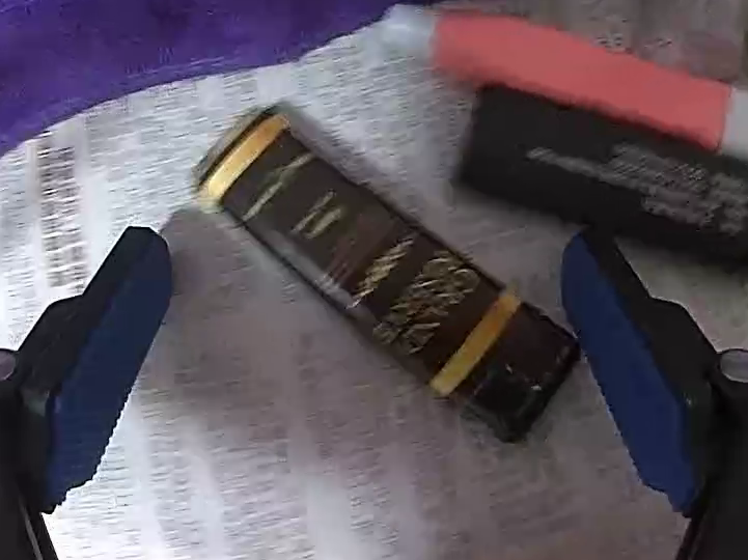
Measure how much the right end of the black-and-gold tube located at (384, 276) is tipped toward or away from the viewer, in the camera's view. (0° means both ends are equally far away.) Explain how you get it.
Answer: Ends: right (550, 402); left (224, 140)
Axis, left to right (right, down, forward): (0.77, 0.64, -0.05)
Result: toward by 2 deg
